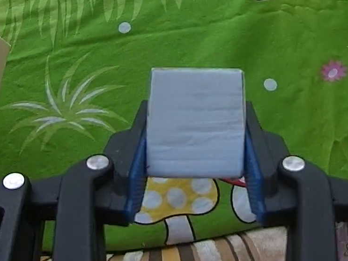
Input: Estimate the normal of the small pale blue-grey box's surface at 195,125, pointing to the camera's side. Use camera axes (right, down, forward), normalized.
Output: (-0.08, -0.13, -0.99)
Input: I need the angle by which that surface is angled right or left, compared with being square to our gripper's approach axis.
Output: Left by 1°
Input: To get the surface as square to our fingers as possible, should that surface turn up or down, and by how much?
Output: Turn it down by 42°
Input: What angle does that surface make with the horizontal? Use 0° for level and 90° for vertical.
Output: 5°
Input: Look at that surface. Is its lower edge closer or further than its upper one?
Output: Closer
